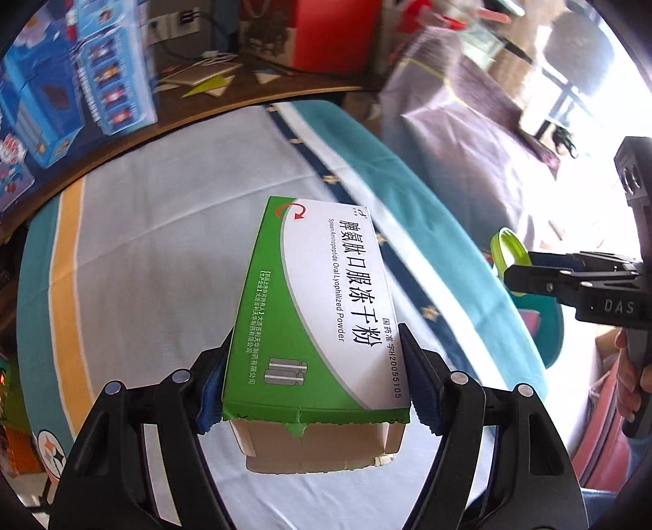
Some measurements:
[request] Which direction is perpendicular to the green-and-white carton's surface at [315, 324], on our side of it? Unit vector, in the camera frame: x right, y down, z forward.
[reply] [0.15, -0.69, -0.70]
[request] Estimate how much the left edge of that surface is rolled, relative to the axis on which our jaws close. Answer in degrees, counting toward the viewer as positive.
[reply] 6
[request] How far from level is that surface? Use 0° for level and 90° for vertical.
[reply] 16°
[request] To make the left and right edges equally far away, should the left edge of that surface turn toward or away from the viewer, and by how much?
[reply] Turn it away from the viewer by 8°
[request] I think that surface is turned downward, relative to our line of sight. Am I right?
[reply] No
